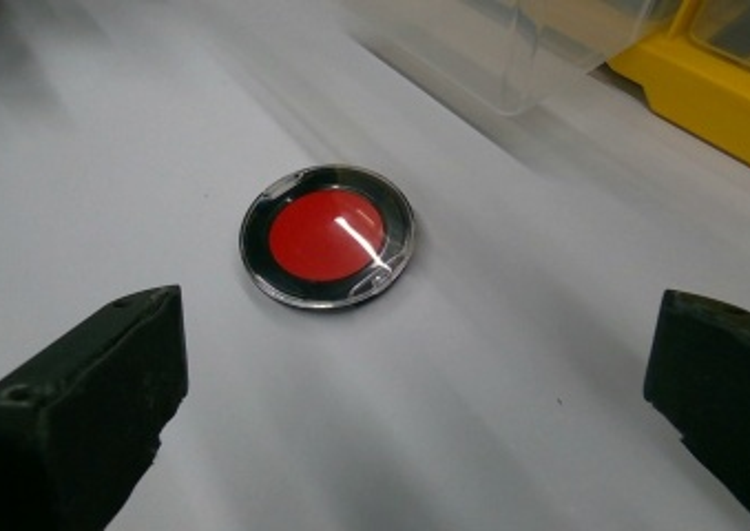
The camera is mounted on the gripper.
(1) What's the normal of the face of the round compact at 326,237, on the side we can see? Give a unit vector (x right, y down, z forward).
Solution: [-0.03, -0.53, -0.85]
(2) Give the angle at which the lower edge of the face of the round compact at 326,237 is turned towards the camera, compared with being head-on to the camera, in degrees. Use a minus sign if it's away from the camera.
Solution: 35
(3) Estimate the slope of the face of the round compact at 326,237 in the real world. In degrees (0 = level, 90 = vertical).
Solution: 2°
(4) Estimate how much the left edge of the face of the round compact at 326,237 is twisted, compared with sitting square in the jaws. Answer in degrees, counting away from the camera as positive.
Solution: 3
